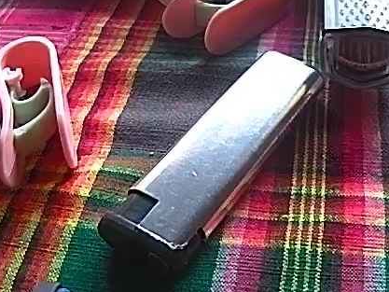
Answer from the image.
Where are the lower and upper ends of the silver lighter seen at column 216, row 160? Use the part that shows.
column 128, row 263 and column 305, row 57
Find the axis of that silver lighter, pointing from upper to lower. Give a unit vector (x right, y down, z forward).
[-0.56, 0.60, -0.57]
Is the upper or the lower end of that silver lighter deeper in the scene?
Upper
